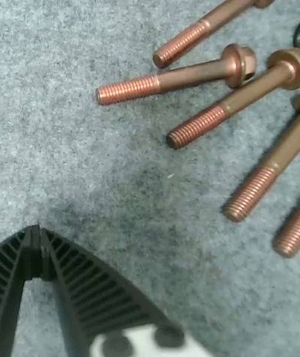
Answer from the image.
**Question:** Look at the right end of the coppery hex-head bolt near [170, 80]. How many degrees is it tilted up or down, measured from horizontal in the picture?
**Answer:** up by 13 deg

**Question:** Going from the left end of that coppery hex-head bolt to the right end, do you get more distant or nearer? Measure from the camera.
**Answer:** more distant

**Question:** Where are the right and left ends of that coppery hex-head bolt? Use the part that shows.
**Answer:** [255, 60] and [96, 98]

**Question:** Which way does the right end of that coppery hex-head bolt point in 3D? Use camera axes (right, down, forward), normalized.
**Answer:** [0.96, -0.22, 0.18]

